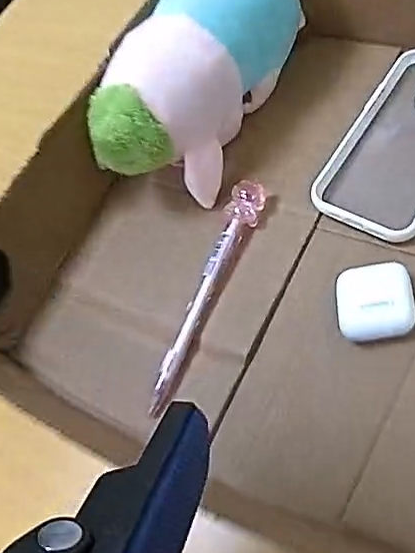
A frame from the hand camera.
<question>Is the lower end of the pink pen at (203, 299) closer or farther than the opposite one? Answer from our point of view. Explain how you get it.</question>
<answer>Ends: lower (151, 416); upper (258, 183)
Axis, upper to lower (right, down, forward): (-0.41, 0.87, -0.26)
Result: closer</answer>
